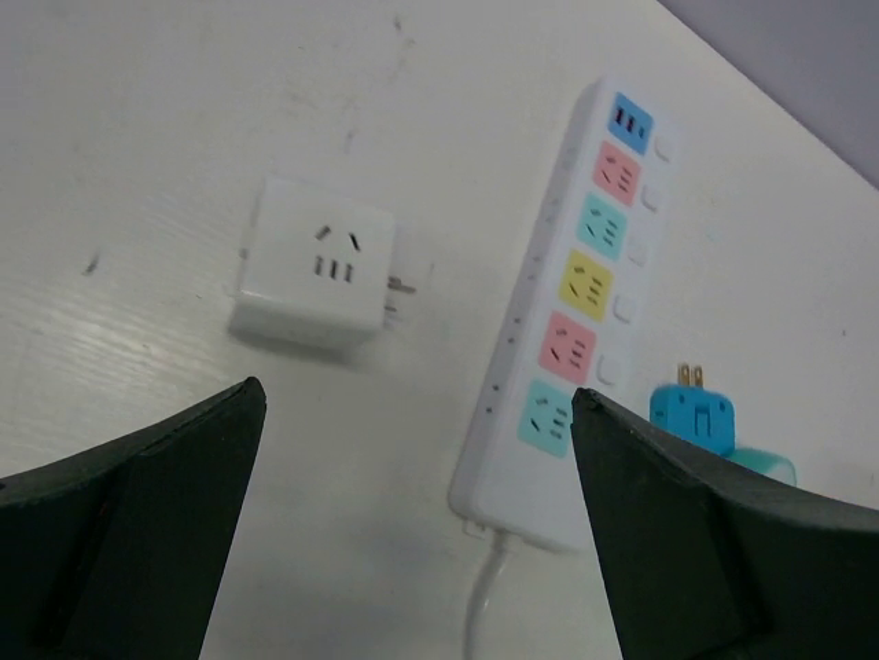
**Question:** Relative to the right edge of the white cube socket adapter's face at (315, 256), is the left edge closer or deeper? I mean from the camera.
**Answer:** closer

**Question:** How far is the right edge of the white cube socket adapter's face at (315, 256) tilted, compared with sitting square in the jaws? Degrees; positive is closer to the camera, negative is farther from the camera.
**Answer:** -24

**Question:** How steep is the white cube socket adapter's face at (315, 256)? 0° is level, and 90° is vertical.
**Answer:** 1°

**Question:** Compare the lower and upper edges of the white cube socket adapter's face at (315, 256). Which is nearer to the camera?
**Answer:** lower

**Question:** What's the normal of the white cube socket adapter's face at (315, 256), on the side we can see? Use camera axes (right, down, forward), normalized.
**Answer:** [0.41, -0.17, -0.90]

